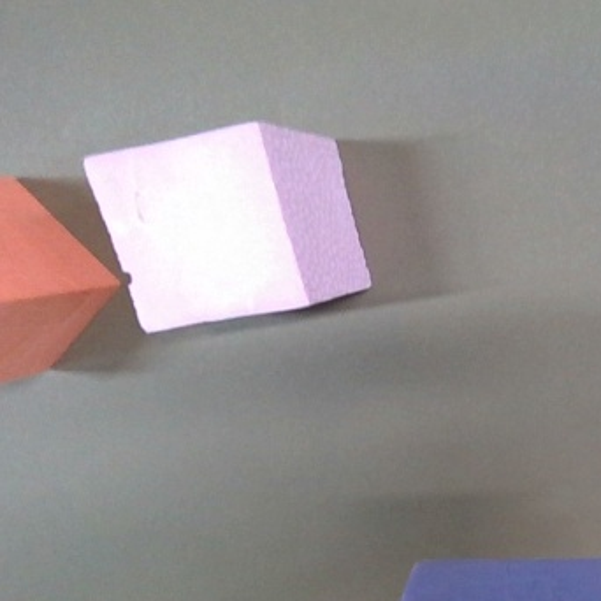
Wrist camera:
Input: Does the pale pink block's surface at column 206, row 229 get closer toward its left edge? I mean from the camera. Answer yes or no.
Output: no
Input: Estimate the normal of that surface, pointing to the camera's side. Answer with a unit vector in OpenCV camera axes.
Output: (-0.44, 0.13, -0.89)
